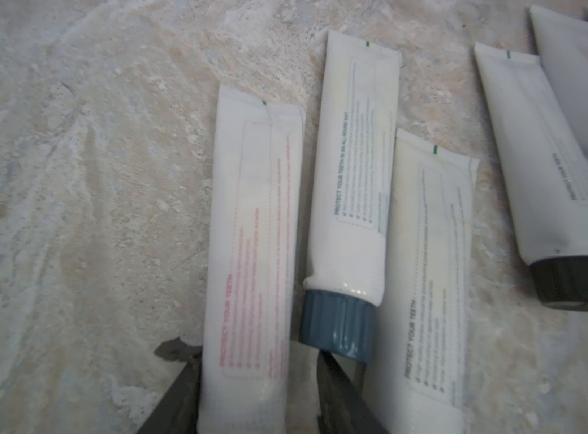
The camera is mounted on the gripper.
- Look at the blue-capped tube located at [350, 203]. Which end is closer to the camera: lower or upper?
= Lower
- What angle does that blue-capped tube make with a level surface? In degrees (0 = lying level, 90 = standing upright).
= 4°
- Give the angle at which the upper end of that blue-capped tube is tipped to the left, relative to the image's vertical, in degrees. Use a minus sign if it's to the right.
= -6
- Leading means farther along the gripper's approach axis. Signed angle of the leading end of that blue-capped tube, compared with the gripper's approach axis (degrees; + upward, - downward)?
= 42
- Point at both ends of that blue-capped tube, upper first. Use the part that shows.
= [370, 25] and [332, 362]
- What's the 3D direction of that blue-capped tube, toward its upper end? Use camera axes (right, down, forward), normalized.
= [0.19, -0.91, 0.38]
